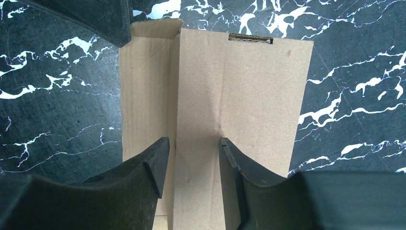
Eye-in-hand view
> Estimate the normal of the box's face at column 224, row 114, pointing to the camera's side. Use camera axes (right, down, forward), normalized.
[0.11, 0.25, -0.96]
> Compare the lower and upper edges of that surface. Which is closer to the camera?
the upper edge
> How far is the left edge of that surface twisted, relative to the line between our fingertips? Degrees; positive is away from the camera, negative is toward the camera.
-5
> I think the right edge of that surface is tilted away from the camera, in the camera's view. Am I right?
yes
